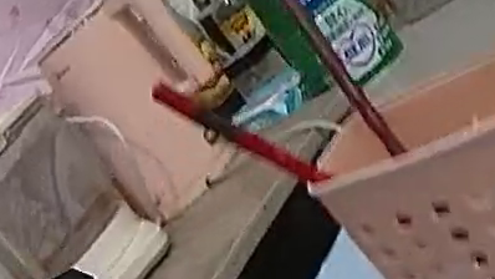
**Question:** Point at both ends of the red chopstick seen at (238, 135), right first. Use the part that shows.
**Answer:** (324, 181) and (153, 87)

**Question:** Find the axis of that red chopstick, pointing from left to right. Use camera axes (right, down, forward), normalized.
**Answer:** (0.89, 0.45, 0.08)

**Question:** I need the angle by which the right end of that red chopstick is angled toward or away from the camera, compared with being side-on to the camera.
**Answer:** 4 degrees away.

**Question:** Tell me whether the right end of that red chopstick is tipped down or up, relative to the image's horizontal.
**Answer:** Down.

